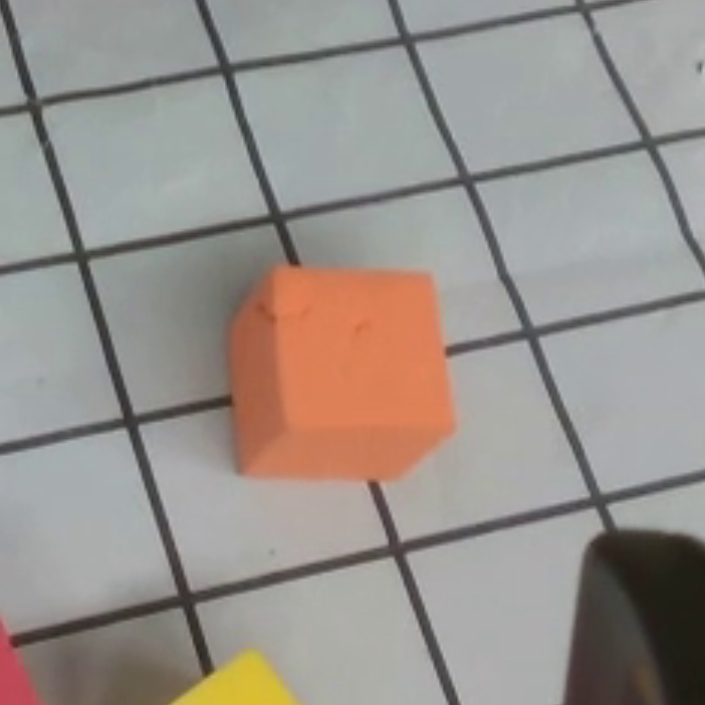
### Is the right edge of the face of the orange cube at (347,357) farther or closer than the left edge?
Farther

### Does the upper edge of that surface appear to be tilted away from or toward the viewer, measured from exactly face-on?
Away

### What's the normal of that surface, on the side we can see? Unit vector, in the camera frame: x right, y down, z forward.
[0.29, -0.35, -0.89]

